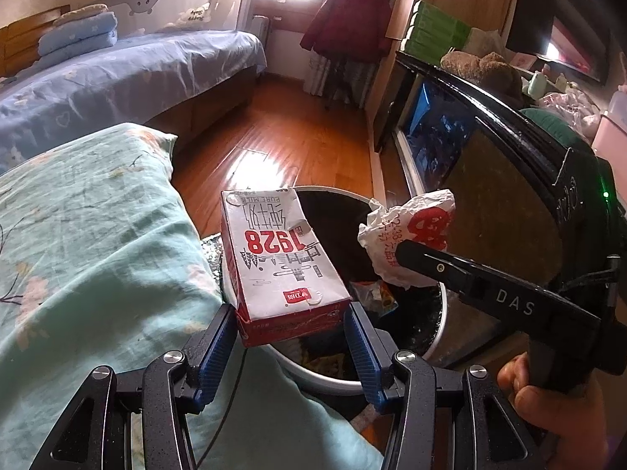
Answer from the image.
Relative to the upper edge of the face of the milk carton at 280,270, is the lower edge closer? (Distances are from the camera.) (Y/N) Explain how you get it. Normal (right, down, forward): (0.24, -0.70, -0.67)
Result: Y
